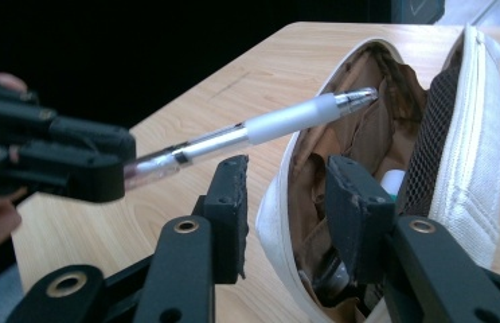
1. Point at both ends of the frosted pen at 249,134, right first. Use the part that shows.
377,92 and 120,176
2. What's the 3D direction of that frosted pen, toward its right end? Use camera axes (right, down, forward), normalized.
(0.93, -0.29, -0.24)
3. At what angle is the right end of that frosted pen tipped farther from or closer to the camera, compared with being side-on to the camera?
Closer by 15°.
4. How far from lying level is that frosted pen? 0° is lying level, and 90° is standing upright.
4°.
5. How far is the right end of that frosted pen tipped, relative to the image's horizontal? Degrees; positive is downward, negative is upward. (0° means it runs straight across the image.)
-18
